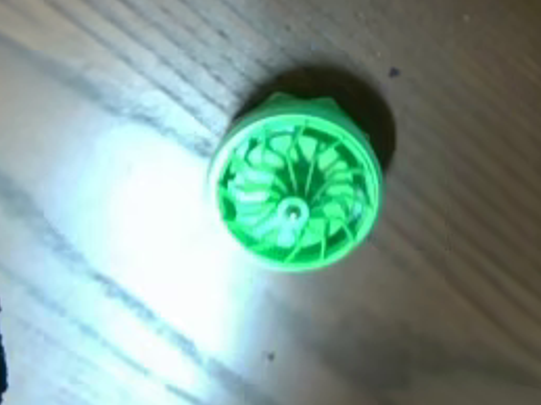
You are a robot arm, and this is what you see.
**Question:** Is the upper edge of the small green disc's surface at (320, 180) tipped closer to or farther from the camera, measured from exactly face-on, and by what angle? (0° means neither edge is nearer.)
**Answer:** 22° closer.

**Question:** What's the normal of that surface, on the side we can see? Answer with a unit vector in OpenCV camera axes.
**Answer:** x=-0.02, y=0.40, z=-0.92

